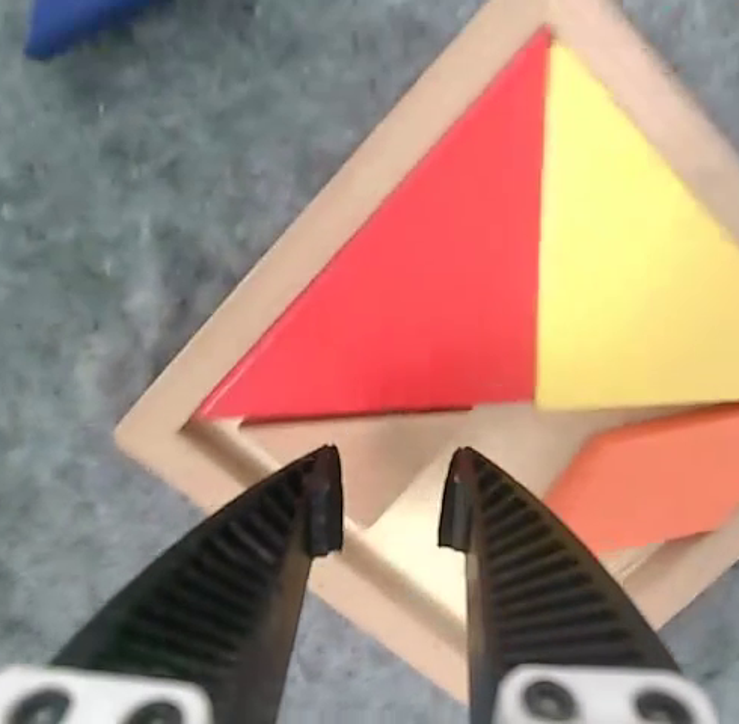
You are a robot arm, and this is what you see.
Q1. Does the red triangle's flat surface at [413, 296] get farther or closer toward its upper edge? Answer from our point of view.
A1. Closer.

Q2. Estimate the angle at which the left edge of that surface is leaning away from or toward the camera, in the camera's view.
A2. 4 deg toward the camera.

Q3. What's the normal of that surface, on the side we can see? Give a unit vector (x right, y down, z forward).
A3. x=0.01, y=0.27, z=-0.96

